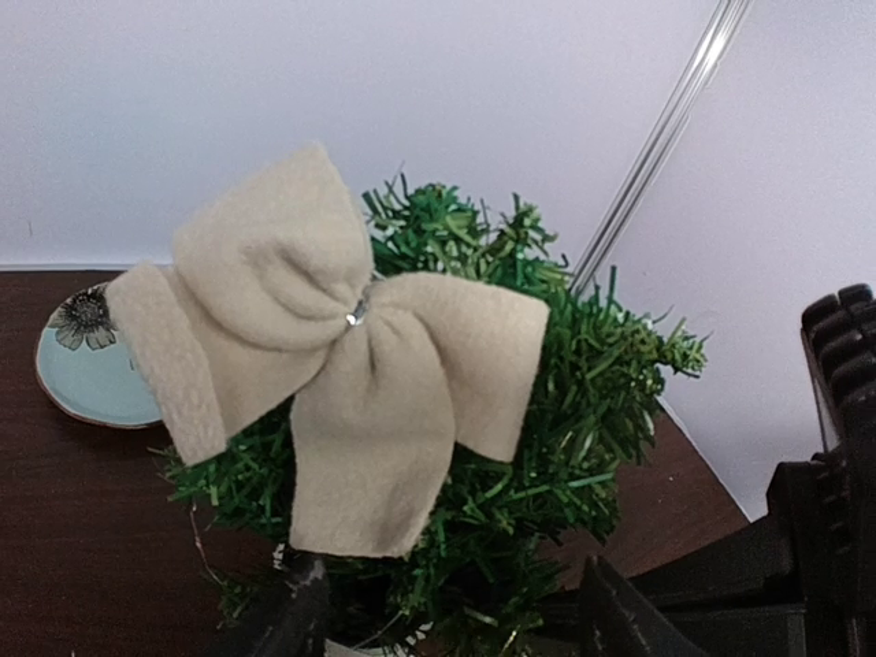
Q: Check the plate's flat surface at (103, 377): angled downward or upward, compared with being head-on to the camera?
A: Up
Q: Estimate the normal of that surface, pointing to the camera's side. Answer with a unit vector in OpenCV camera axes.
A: (0.36, -0.77, -0.54)
